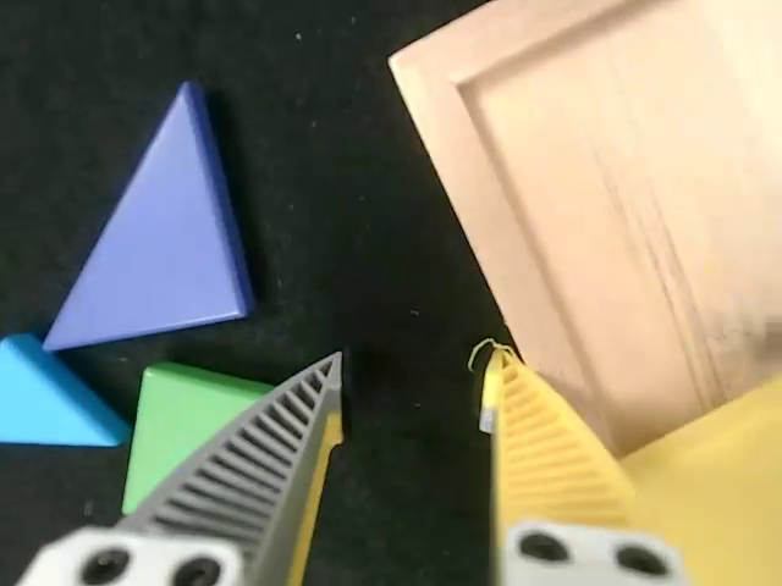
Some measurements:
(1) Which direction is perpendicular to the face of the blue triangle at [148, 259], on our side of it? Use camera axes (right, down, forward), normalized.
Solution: x=-0.07, y=0.22, z=-0.97
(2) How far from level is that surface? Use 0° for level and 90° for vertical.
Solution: 0 deg
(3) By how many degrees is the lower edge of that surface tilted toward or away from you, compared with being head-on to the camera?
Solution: 11 deg away from me
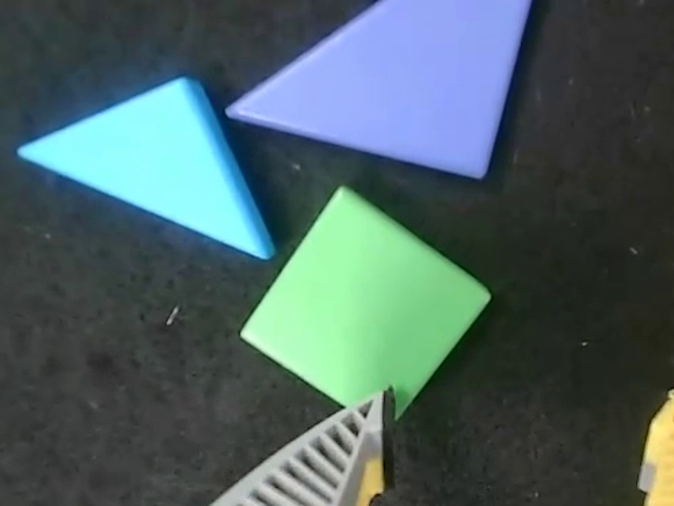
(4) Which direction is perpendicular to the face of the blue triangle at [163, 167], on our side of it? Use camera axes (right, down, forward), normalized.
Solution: x=-0.14, y=0.21, z=-0.97
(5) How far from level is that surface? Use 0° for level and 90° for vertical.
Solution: 1 deg
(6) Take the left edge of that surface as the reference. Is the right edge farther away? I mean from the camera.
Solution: Nope
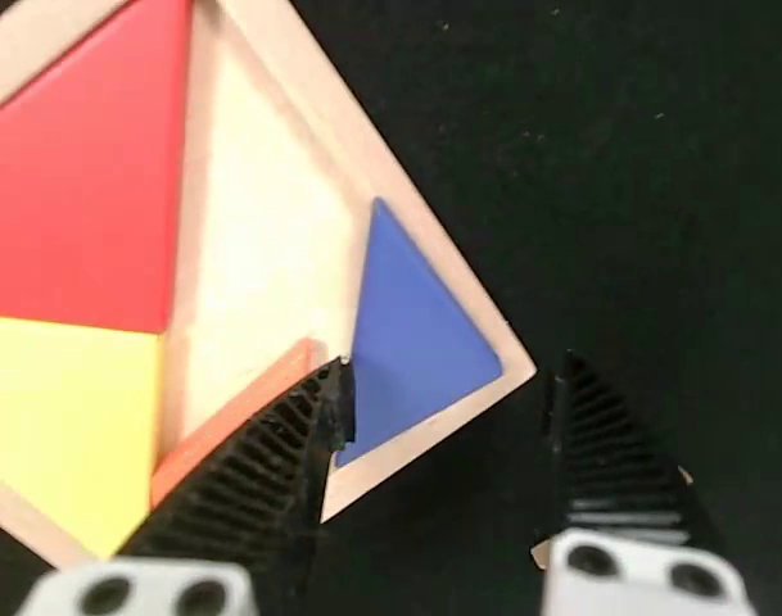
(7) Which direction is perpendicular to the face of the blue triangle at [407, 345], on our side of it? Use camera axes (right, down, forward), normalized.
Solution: x=0.15, y=0.35, z=-0.92
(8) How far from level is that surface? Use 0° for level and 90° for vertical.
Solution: 1 deg
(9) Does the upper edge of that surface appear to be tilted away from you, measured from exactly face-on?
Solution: Nope
